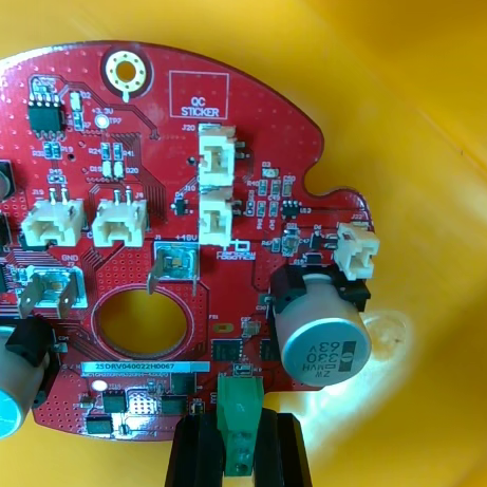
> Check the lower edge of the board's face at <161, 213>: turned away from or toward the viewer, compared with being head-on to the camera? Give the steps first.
Normal (right, down, forward): (0.08, 0.44, -0.89)
Result: Away from the viewer.
